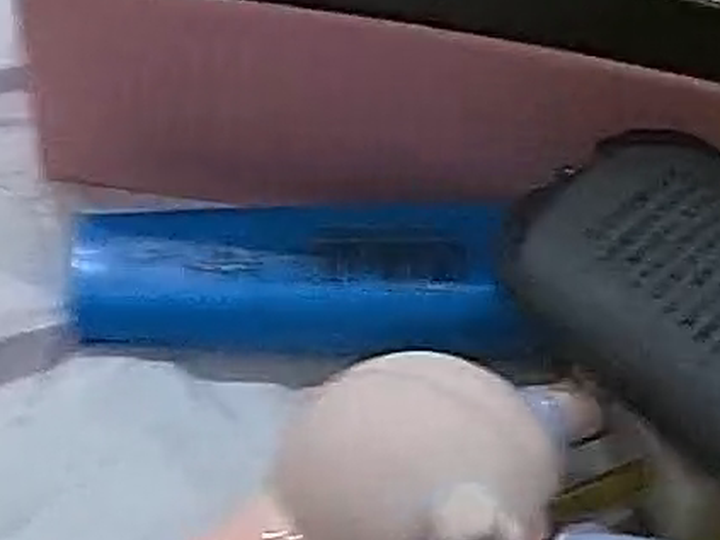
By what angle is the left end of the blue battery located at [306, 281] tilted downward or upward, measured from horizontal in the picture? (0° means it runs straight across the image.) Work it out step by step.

Ends: left [67, 288]; right [545, 276]
Result: 1° downward.

